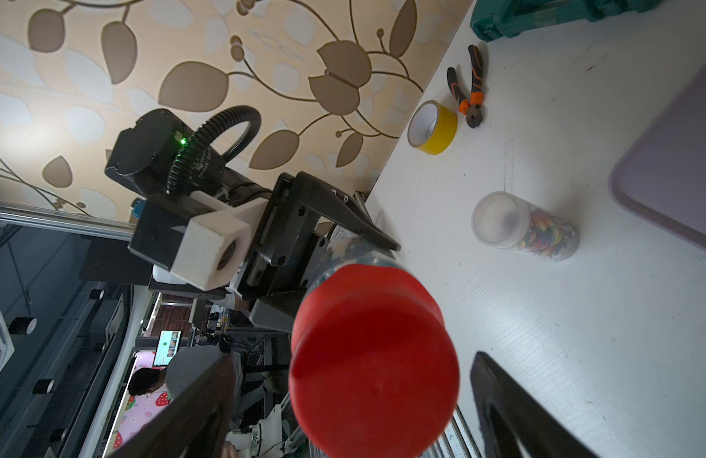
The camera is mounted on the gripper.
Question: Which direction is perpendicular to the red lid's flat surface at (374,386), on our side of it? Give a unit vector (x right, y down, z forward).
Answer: (0.03, 0.10, -0.99)

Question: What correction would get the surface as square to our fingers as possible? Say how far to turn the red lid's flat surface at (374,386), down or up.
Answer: turn it 22 degrees down

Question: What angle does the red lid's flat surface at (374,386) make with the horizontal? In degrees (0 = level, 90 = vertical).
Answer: 65 degrees

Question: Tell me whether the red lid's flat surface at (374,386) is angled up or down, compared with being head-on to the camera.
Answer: down

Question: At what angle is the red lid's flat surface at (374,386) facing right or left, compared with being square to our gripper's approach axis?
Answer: 1 degree right

